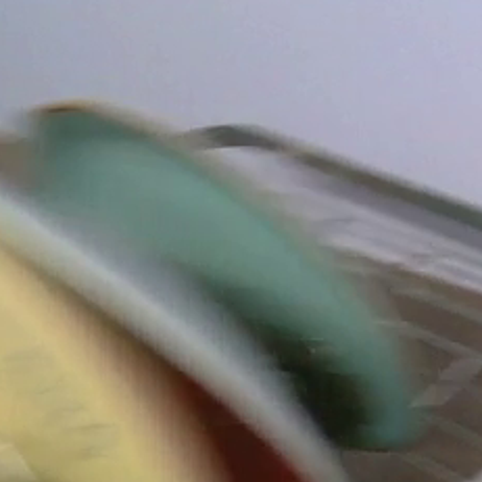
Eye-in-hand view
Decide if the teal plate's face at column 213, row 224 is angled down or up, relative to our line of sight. down
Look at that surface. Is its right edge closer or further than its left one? closer
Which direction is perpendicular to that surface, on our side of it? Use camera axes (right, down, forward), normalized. [-0.68, 0.42, -0.61]
